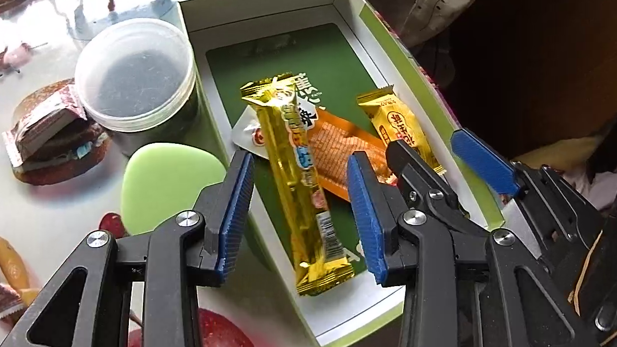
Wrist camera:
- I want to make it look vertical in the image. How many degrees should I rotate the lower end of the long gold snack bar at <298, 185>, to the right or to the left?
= Turn it 16° to the left
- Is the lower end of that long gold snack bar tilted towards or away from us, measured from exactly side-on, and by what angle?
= 3° towards us
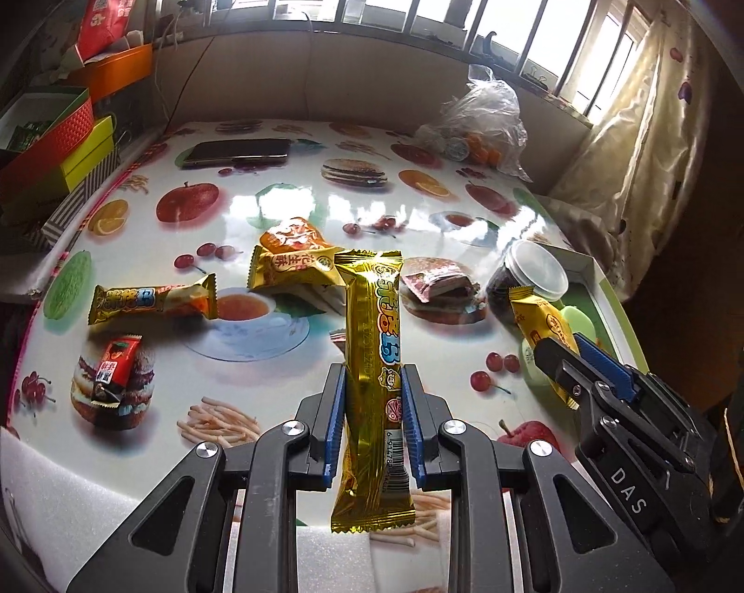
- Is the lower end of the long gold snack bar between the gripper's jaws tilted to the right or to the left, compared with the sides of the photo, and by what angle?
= 0°
